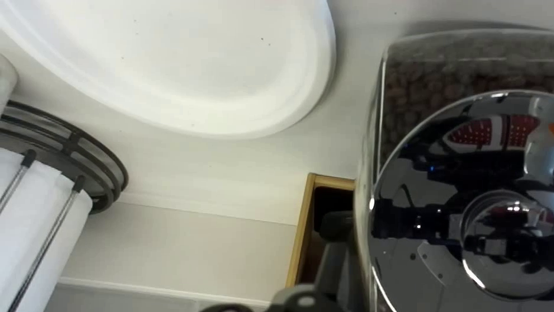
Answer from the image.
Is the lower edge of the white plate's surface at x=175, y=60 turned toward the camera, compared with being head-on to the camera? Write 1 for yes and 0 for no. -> 0
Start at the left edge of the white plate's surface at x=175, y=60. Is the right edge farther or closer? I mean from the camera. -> Closer.
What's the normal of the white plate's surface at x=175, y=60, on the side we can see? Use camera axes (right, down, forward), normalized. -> (-0.22, 0.76, -0.61)
